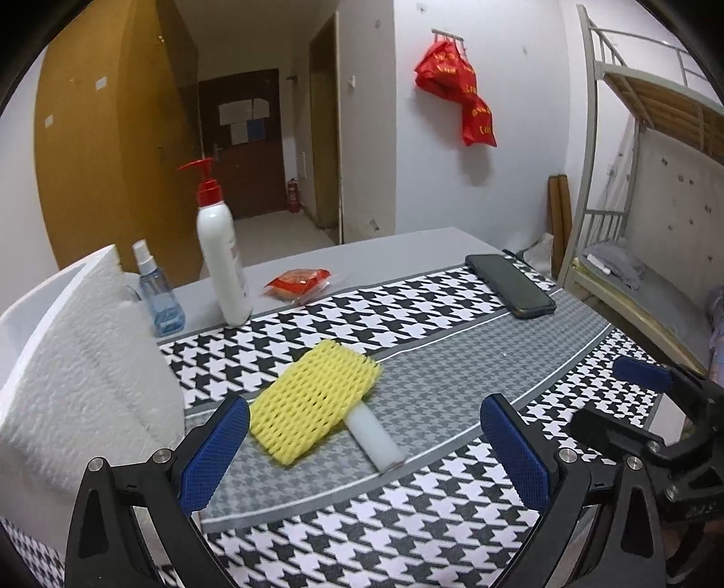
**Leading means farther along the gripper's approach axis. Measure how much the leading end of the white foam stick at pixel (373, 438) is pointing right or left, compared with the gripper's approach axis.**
34 degrees left

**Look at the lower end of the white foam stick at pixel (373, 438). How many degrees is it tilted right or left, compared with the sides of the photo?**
36 degrees right

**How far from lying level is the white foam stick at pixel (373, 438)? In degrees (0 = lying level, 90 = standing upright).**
3 degrees

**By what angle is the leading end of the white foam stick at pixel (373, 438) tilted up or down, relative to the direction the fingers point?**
24 degrees up

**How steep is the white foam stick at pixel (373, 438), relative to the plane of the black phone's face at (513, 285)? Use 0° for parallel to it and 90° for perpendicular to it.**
3 degrees

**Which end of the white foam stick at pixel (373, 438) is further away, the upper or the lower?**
The upper end

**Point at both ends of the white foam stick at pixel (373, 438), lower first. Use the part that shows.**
(395, 468) and (351, 408)

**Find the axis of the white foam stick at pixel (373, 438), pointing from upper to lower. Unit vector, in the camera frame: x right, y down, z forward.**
x=0.52, y=0.49, z=-0.70

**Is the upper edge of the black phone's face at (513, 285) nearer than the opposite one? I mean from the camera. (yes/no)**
No

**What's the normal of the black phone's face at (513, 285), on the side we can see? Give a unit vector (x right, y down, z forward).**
x=-0.03, y=-0.84, z=-0.54

